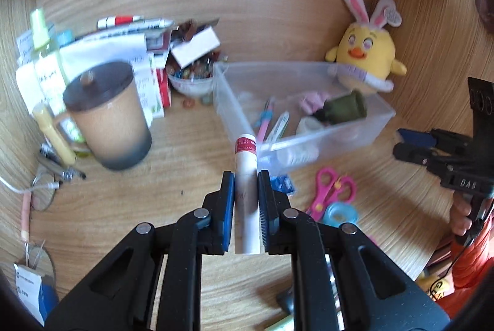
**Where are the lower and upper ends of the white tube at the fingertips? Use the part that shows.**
(246,254) and (246,134)

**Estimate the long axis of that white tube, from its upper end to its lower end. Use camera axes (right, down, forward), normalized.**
x=0.00, y=0.91, z=-0.41

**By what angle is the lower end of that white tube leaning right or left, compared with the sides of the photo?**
0 degrees

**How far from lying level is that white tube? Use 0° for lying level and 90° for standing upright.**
11 degrees

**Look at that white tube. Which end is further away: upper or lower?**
the upper end

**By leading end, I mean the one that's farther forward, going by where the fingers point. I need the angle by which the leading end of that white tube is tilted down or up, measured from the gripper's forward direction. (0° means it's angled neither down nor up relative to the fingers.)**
40 degrees up

